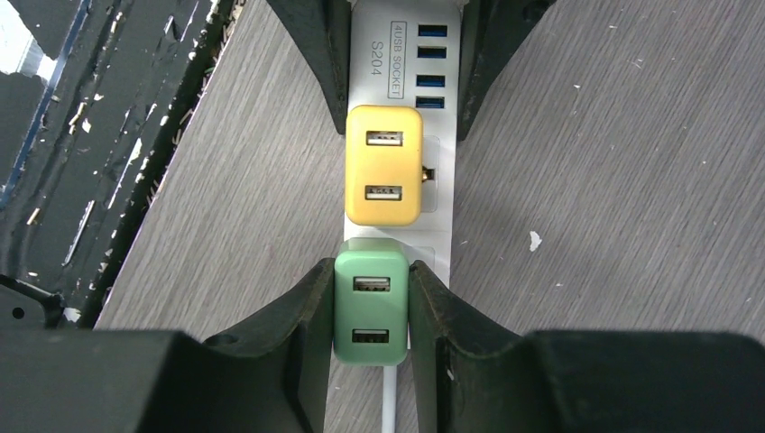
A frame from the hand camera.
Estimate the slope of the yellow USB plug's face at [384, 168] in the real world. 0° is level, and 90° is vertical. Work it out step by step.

Normal (right, down, forward): (0.04, 0.06, -1.00)
Up: (0.00, 0.05, -1.00)
Result: 2°.

